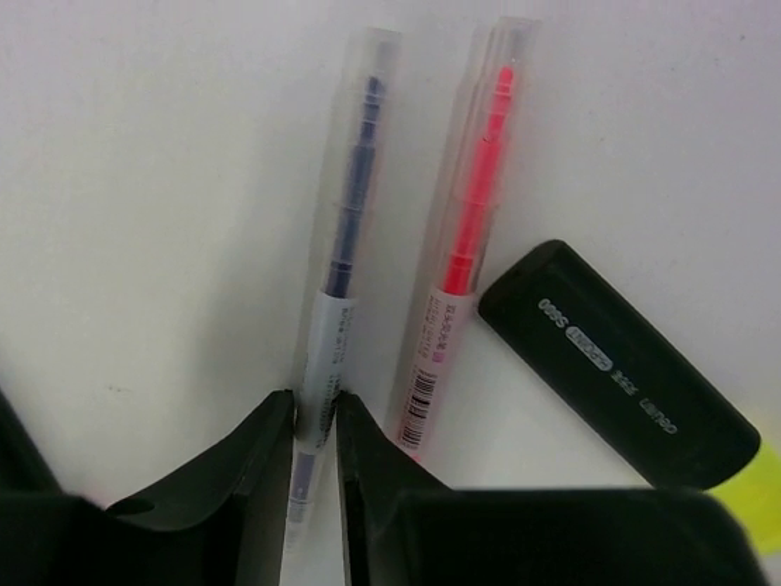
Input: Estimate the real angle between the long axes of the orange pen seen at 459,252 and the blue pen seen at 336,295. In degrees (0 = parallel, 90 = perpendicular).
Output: 2°
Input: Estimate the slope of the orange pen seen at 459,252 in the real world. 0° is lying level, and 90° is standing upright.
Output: 6°
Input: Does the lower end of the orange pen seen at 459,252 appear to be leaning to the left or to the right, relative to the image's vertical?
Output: left
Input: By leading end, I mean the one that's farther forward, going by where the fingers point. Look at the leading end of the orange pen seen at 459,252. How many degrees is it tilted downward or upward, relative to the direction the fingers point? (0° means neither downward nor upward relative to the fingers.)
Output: 65° up
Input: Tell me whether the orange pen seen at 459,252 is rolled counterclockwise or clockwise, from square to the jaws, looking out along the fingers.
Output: CW
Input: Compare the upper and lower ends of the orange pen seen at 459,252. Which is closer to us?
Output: upper
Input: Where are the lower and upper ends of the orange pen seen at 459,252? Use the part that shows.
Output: 409,454 and 515,18
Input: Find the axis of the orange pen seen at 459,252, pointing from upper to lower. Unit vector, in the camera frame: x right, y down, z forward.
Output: [-0.18, 0.93, 0.33]
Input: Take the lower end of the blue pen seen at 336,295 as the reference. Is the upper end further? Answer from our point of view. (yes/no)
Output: no
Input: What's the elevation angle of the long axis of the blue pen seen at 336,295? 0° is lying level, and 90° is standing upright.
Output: 5°
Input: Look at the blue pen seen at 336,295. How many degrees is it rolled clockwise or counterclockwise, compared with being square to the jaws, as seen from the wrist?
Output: 11° CW
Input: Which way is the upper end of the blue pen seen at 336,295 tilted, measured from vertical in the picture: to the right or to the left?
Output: right
